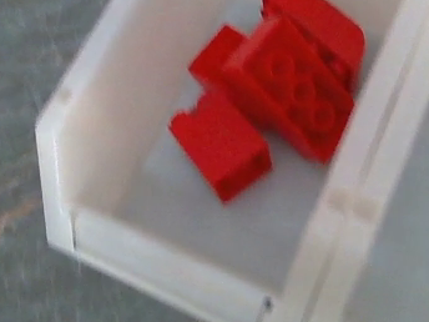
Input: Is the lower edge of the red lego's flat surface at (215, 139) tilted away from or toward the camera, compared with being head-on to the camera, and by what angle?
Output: 23 deg toward the camera.
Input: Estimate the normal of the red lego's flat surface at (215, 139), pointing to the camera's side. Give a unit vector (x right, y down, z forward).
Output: [-0.18, -0.35, -0.92]
